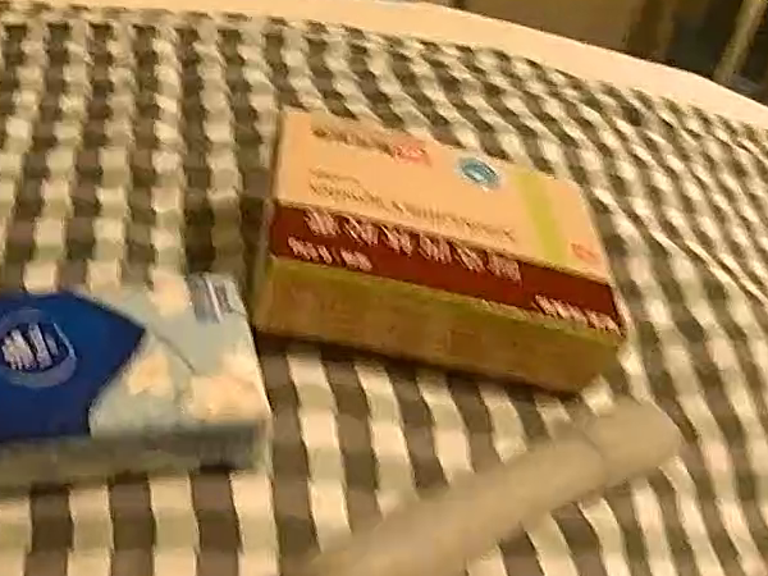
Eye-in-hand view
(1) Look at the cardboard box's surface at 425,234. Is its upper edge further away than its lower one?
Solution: yep
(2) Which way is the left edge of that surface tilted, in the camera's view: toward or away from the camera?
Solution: toward
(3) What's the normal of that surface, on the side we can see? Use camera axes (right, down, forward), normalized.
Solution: x=0.31, y=-0.66, z=-0.68
